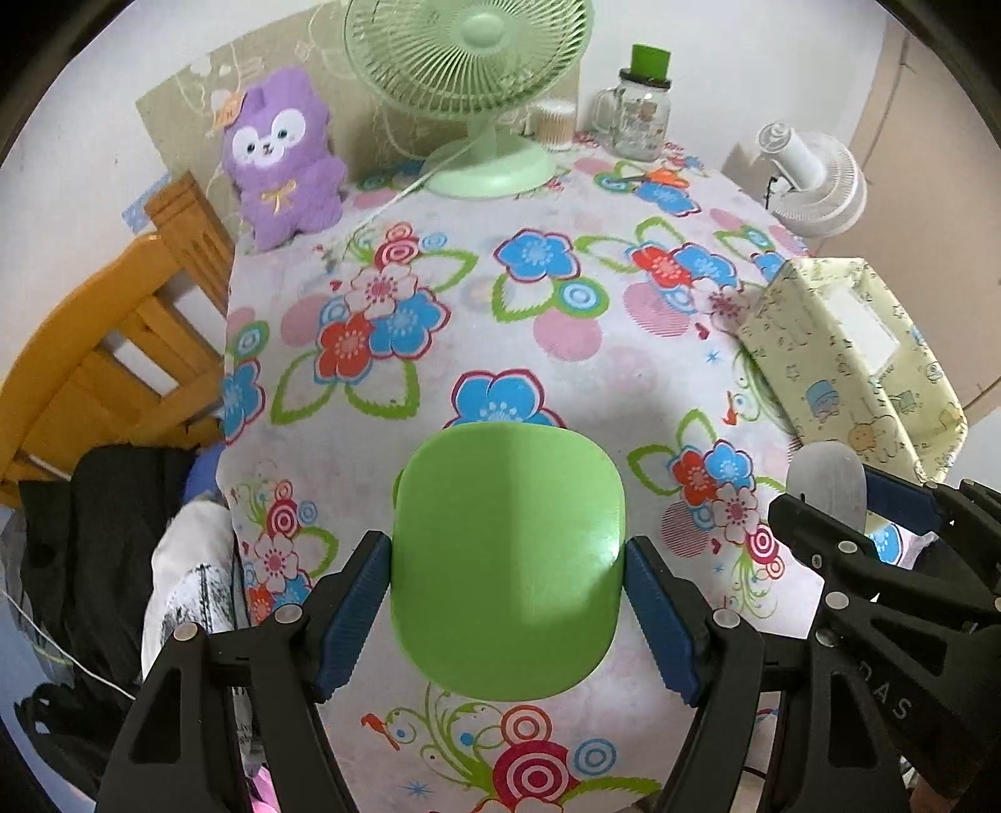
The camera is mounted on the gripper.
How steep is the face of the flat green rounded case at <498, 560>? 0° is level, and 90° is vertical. 9°
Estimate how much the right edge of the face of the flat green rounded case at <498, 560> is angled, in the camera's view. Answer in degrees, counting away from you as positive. -3
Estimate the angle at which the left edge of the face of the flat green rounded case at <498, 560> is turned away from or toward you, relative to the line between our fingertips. away by 3°
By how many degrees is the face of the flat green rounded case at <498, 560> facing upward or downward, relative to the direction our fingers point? up by 30°
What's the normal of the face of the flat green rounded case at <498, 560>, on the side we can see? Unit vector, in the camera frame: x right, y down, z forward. x=-0.05, y=-0.32, z=-0.94
